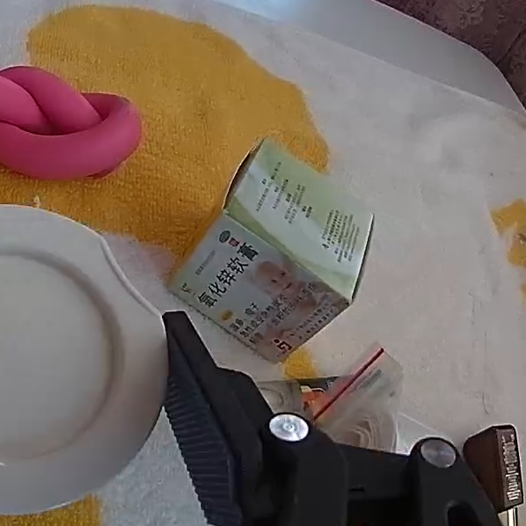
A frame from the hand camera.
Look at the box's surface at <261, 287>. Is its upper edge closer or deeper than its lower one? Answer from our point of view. Closer
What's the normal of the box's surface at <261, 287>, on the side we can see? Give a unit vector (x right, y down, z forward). x=-0.30, y=0.63, z=-0.72
